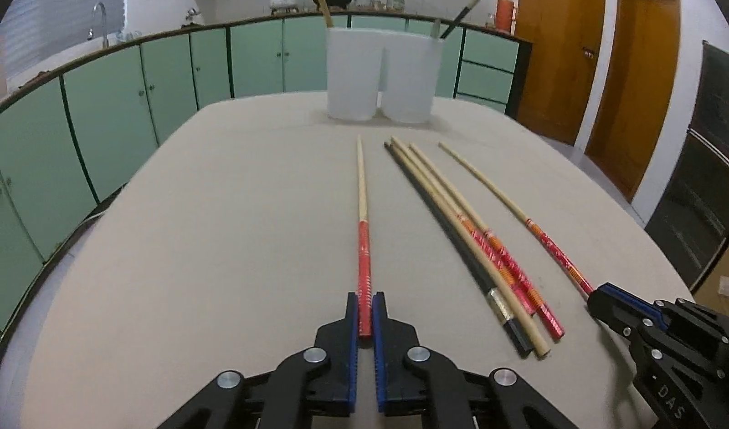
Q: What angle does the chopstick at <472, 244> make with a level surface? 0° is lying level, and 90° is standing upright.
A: 1 degree.
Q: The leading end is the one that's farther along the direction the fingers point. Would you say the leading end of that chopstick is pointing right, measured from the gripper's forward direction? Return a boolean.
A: False
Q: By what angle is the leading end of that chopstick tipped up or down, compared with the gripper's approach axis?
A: Up by 25 degrees.
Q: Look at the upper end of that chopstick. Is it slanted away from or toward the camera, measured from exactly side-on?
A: Away from the camera.
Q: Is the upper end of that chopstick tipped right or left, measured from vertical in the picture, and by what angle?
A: Left by 36 degrees.
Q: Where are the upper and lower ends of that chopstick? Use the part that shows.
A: <389, 139> and <545, 355>
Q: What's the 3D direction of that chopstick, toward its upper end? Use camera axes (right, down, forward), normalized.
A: (-0.24, -0.59, 0.77)
